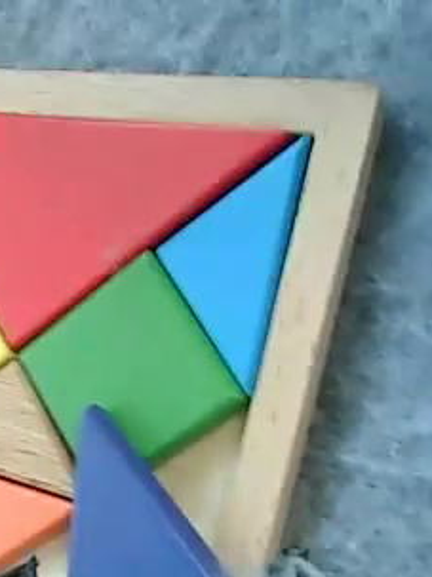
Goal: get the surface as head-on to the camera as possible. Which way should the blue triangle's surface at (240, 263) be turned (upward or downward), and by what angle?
Turn it 13° down.
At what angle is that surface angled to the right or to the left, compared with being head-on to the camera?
16° left.
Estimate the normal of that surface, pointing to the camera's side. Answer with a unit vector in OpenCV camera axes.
x=-0.29, y=-0.20, z=-0.94
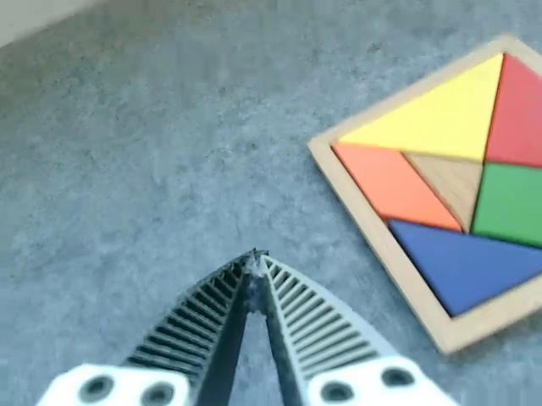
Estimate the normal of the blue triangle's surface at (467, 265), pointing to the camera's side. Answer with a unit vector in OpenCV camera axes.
x=-0.31, y=-0.46, z=-0.84
